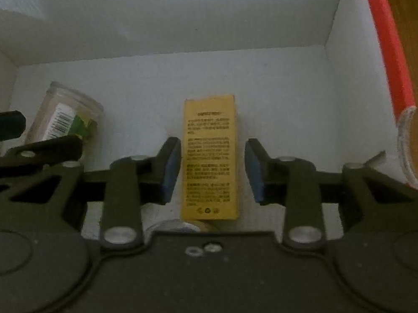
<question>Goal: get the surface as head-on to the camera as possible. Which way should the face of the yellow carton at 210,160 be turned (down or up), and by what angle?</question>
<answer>turn it down by 11°</answer>
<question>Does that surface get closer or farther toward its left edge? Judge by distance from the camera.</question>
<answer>farther</answer>
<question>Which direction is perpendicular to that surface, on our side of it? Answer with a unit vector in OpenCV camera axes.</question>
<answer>[-0.15, -0.20, -0.97]</answer>
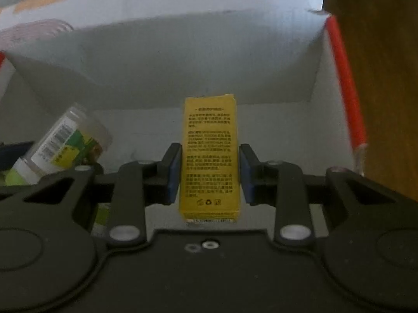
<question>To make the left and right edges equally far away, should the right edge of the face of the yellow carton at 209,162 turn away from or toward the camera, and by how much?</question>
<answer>turn it away from the camera by 6°</answer>
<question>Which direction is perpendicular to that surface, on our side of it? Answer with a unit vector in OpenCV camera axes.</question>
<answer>[-0.10, -0.39, -0.91]</answer>
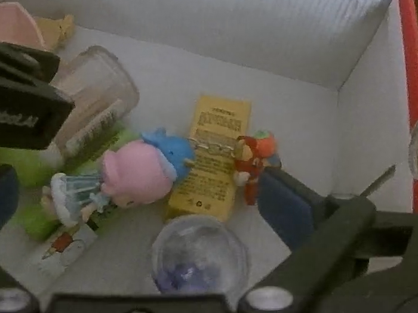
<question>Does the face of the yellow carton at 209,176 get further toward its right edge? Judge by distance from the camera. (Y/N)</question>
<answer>Y</answer>
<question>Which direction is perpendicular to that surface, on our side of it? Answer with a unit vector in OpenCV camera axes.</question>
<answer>[0.17, -0.41, -0.89]</answer>
